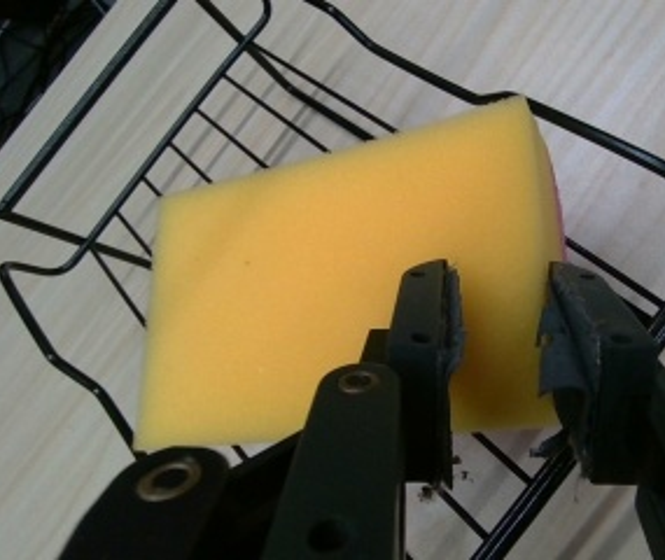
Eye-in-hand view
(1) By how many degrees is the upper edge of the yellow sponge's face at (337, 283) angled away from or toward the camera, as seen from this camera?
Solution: Away by 9 degrees.
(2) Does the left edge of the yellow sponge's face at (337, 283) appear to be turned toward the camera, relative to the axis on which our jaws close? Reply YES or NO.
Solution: NO
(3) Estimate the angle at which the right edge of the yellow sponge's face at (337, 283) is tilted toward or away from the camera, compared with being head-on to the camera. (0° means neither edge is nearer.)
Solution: Toward by 26 degrees.
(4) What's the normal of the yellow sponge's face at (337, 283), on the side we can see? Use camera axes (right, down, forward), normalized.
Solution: x=-0.44, y=-0.14, z=-0.89
